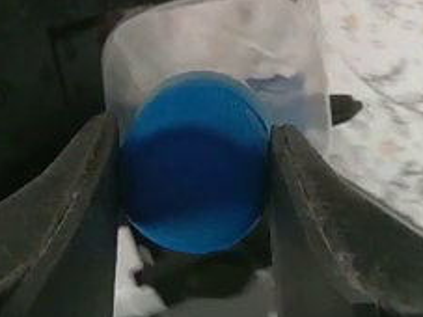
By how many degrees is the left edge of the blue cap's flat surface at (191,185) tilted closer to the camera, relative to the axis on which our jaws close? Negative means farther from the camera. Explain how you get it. Normal (right, down, forward): [-0.03, 0.41, -0.91]
Line between the fingertips: [1.00, 0.00, 0.00]
Result: -2
